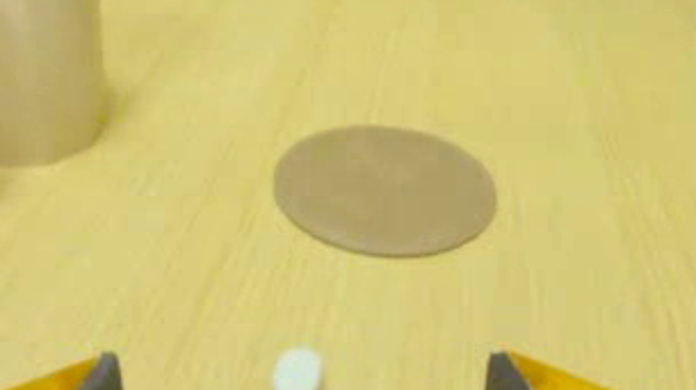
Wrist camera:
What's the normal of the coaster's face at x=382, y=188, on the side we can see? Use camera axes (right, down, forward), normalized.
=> [0.08, -0.79, -0.61]
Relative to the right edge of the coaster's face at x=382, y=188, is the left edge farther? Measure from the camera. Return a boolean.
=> false
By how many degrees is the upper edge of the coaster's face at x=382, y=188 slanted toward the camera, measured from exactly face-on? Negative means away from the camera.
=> -53
